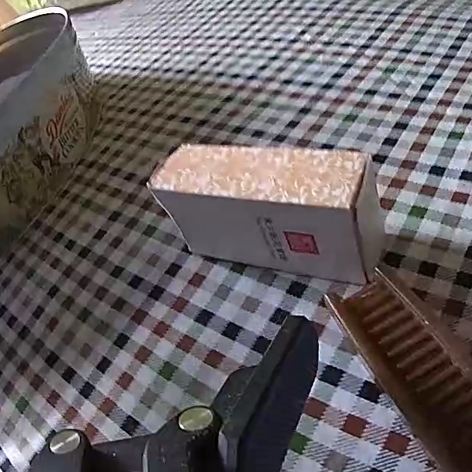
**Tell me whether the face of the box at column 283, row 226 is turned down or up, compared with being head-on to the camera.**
down

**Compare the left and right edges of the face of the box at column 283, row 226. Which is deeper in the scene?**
left

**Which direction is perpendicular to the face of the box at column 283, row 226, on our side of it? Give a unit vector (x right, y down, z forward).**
[-0.41, 0.77, -0.50]

